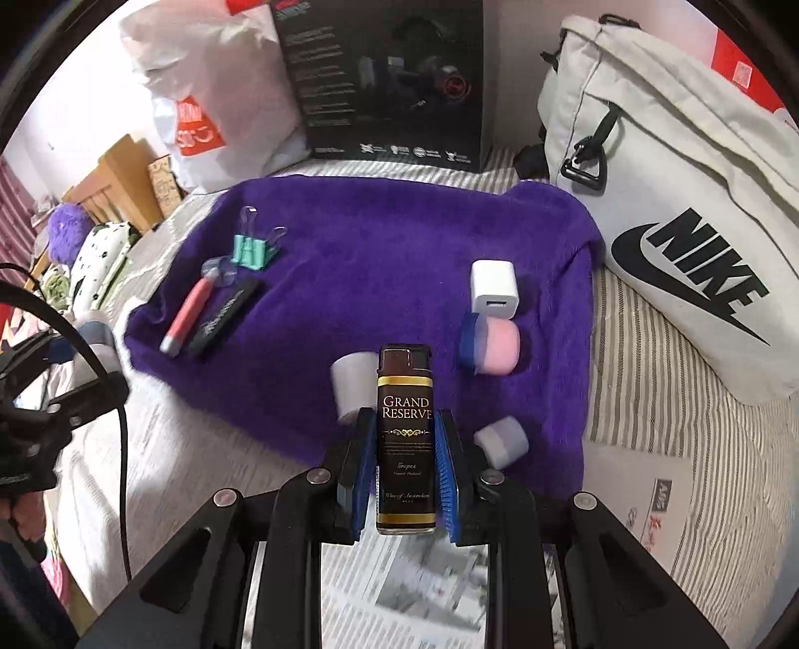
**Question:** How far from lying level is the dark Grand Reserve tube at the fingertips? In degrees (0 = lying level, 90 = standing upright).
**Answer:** 1 degree.

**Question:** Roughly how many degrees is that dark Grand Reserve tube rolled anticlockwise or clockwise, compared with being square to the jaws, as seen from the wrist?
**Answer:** 0 degrees.

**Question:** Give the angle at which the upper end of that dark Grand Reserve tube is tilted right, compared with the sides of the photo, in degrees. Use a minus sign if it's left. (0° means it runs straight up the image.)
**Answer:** 0

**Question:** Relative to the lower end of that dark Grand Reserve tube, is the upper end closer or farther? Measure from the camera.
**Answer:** Farther.

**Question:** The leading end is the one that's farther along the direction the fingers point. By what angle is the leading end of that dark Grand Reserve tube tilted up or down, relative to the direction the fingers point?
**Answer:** 48 degrees up.

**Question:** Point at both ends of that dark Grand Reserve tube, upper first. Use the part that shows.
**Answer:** <406, 344> and <406, 534>

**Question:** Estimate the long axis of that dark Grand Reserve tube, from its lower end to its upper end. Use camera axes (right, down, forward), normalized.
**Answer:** [0.01, -0.86, 0.50]

